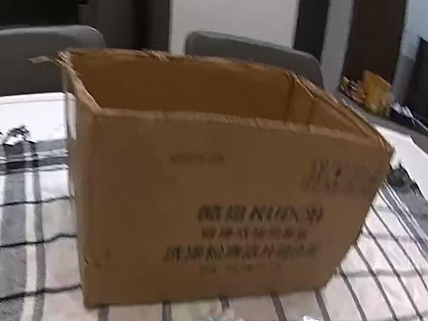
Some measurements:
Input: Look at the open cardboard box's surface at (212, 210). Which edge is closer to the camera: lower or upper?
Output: upper
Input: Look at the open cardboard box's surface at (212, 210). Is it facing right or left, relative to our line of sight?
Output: right
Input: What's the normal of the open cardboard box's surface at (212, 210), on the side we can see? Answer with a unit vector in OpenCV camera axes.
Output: (0.35, 0.51, -0.78)
